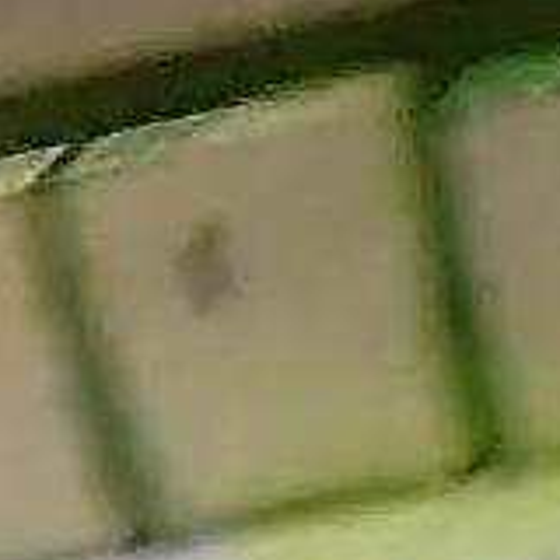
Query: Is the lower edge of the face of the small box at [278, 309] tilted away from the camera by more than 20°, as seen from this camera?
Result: yes
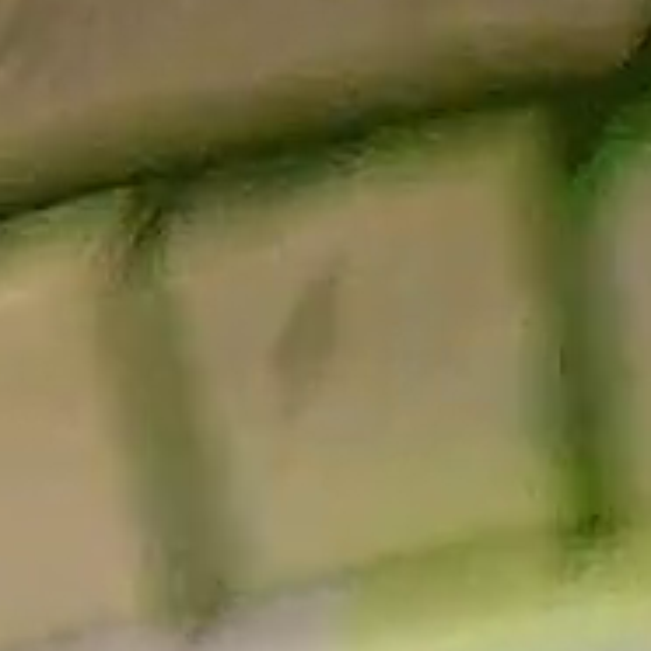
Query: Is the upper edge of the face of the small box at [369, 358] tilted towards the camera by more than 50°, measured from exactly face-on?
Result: no
